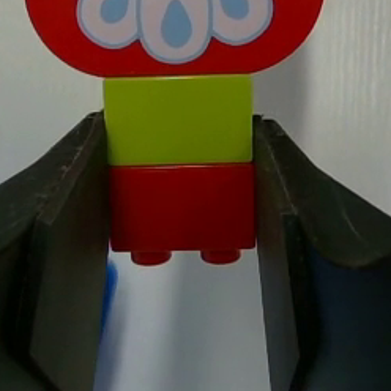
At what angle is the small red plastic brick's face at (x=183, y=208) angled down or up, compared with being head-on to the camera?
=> 21° down
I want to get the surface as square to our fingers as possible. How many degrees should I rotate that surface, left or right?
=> Turn it 3° left
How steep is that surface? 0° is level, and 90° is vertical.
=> 16°
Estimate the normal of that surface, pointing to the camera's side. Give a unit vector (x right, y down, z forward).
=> (0.01, 0.34, -0.94)
